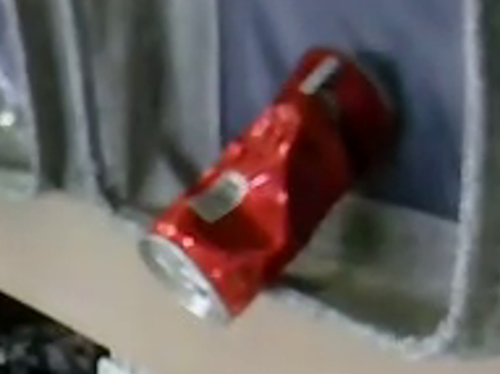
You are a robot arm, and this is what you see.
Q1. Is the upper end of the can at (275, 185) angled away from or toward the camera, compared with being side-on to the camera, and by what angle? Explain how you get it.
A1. Ends: upper (371, 74); lower (175, 295)
Axis, lower to upper (right, down, forward): (0.64, -0.68, 0.36)
Result: away by 23 degrees

